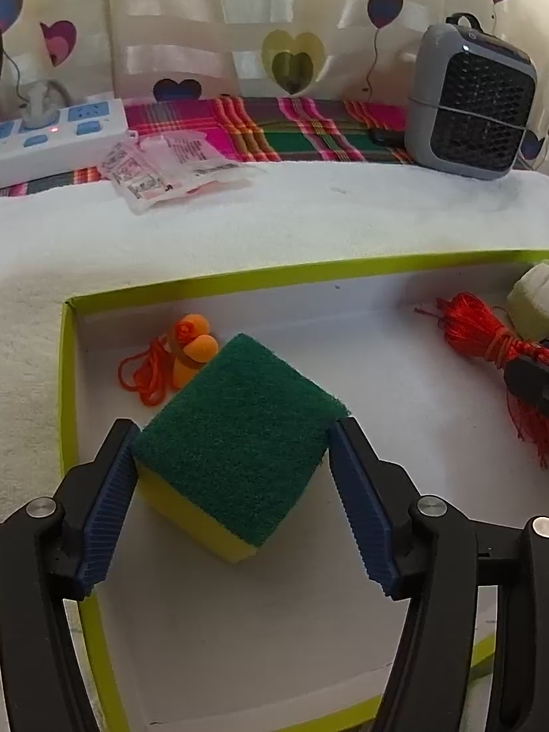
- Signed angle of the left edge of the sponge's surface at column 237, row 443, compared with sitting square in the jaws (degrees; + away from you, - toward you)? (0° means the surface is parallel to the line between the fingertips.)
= -7
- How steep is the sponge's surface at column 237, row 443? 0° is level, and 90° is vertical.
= 7 deg
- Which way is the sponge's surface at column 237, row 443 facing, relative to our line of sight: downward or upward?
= upward
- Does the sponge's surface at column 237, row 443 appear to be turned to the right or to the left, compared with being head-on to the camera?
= to the right
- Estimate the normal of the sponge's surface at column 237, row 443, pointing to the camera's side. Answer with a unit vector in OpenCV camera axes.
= x=0.22, y=-0.45, z=-0.86
